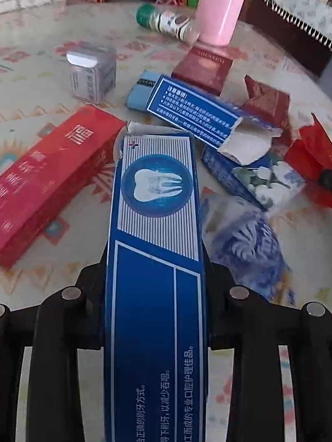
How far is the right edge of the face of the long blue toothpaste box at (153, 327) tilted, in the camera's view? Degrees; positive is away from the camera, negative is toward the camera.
2

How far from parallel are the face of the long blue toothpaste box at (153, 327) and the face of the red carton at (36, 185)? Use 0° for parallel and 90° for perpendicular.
7 degrees

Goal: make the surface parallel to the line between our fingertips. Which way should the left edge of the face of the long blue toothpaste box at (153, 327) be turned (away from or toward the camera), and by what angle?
turn it 1 degree away from the camera

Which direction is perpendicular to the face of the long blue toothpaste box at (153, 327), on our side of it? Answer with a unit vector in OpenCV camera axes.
x=0.07, y=-0.45, z=-0.89

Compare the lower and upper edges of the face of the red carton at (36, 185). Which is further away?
upper

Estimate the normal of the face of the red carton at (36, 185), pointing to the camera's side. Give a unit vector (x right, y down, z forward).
x=0.20, y=-0.44, z=-0.88

